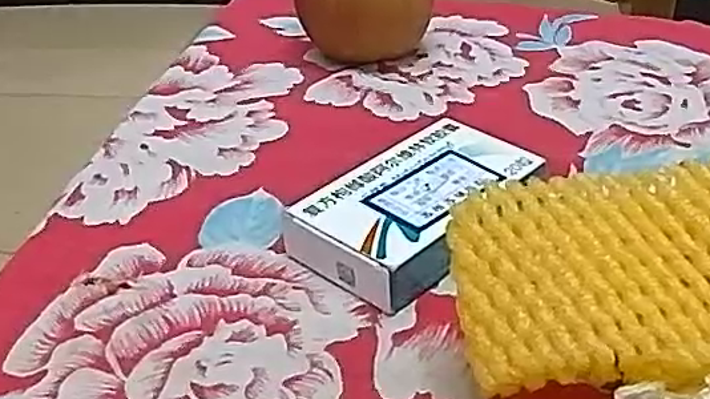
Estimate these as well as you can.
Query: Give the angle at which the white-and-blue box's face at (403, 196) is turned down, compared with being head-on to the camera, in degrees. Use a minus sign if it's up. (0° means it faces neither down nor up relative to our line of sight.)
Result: -56
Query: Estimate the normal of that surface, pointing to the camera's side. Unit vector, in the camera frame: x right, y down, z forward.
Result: [-0.03, -0.82, -0.57]
